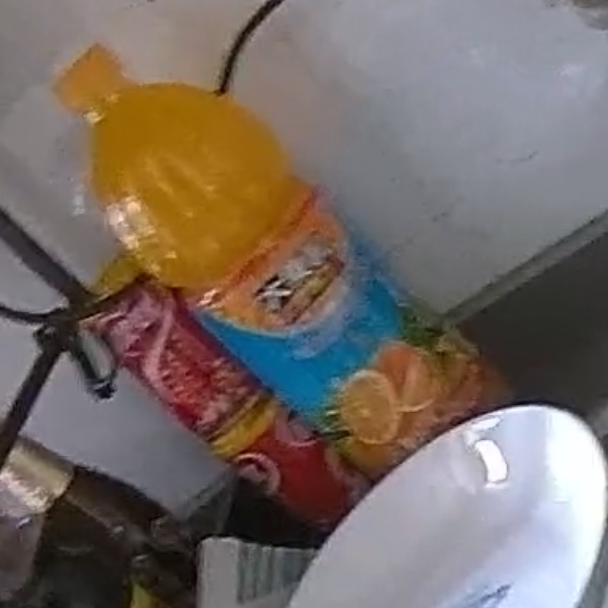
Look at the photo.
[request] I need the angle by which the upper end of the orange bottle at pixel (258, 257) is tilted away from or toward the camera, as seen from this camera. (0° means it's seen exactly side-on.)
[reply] 8° toward
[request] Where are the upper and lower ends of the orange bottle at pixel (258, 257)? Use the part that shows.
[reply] (77, 58) and (448, 454)
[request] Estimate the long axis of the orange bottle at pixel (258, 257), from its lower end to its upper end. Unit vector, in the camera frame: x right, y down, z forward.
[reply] x=-0.69, y=-0.70, z=-0.18
